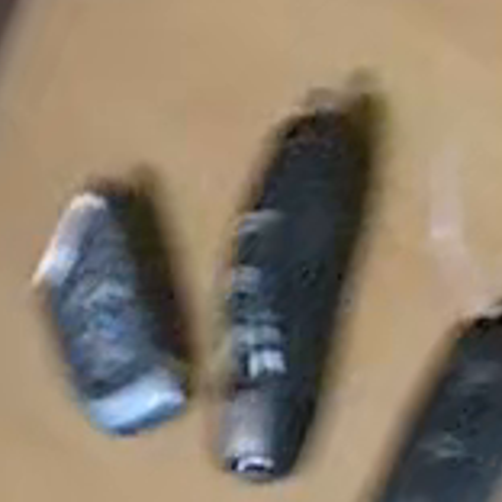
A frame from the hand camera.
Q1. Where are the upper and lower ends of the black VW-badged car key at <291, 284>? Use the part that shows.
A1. <334, 87> and <248, 479>

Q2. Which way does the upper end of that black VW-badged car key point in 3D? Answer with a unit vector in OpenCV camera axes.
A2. [0.22, -0.97, 0.10]

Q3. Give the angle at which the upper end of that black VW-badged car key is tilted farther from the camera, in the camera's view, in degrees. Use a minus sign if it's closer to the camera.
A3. 5

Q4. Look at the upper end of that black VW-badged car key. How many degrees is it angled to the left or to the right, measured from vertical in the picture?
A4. right by 12 degrees

